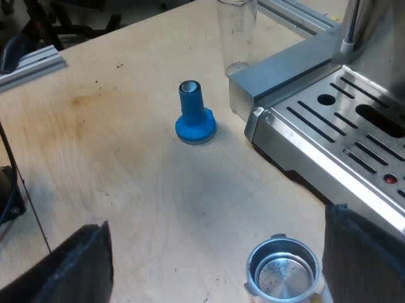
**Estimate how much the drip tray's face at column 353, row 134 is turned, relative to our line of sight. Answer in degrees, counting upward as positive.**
46

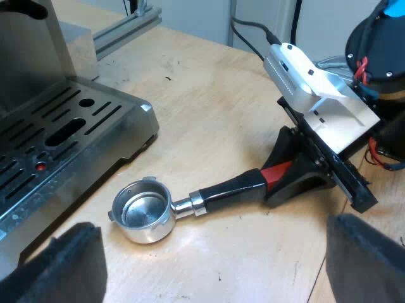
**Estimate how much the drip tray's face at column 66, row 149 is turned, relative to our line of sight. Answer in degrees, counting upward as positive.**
50

